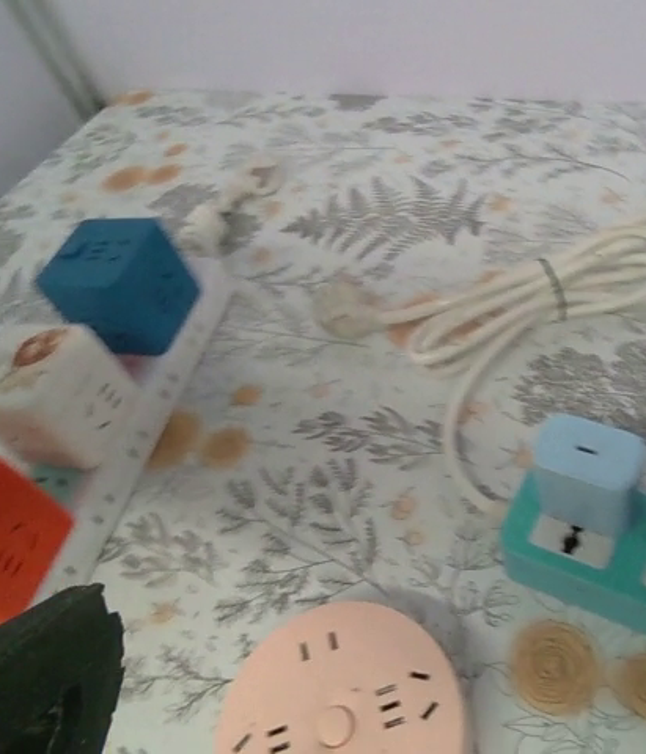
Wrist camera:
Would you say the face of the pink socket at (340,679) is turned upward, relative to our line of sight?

Yes

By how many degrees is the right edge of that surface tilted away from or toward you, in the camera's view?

18 deg toward

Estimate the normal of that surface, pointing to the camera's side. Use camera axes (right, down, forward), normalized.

[-0.30, -0.63, -0.72]

